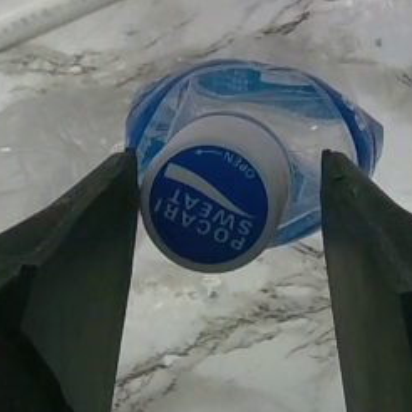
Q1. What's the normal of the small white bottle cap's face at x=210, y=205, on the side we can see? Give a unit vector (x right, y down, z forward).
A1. (-0.15, 0.20, -0.97)

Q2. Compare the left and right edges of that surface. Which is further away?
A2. The left edge

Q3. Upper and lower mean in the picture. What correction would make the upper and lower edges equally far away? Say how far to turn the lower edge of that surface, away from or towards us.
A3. Turn it 11 deg towards us

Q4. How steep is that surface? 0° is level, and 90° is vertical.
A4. 5 deg

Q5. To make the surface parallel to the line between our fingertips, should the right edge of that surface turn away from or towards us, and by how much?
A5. Turn it 4 deg away from us

